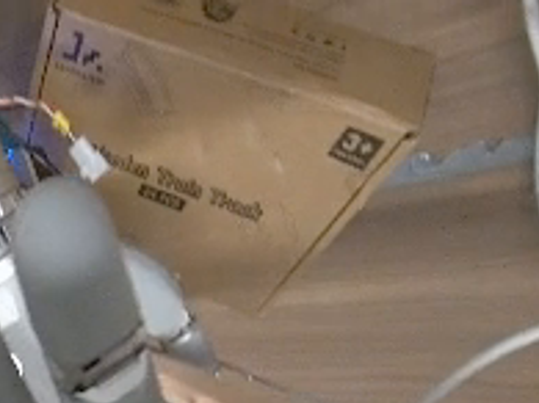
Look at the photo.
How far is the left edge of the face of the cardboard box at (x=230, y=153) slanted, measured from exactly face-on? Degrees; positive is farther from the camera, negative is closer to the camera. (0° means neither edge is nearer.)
7
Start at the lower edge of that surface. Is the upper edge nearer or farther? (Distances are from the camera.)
Nearer.
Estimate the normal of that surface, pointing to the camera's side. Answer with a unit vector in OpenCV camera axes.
[-0.07, 0.60, -0.80]
